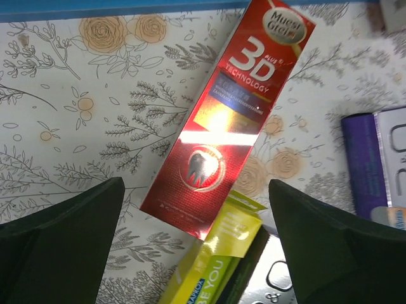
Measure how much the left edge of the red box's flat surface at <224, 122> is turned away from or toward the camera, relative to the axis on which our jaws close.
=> 8° toward
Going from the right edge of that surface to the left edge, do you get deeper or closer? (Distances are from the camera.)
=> closer
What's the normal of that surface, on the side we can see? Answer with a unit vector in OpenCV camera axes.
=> (0.16, -0.01, -0.99)
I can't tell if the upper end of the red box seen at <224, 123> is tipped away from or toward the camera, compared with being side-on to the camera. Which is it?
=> away
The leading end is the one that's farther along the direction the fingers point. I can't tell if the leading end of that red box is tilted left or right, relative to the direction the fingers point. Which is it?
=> right
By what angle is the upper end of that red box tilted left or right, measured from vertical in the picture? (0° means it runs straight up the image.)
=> 26° right
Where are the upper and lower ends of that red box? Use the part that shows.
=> <283, 3> and <173, 227>
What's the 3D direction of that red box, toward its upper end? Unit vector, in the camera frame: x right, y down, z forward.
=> (0.44, -0.89, 0.08)
